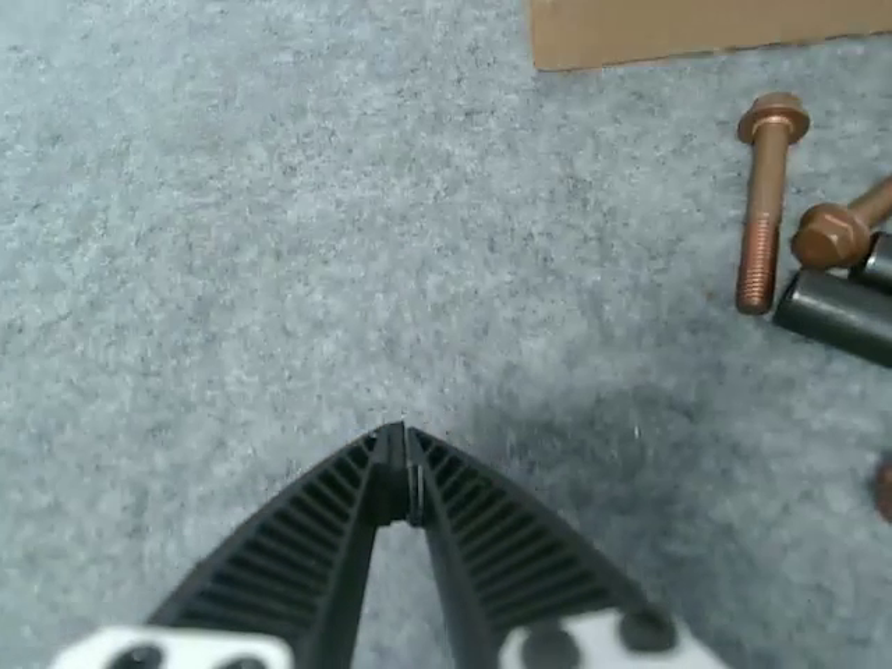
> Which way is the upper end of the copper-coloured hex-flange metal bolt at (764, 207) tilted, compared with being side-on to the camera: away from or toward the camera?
Away from the camera
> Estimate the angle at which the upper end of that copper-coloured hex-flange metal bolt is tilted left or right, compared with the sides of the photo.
5° right
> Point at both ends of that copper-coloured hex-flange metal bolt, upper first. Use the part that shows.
(774, 92) and (754, 314)
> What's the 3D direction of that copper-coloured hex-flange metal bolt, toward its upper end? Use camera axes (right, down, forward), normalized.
(0.25, -0.90, 0.36)
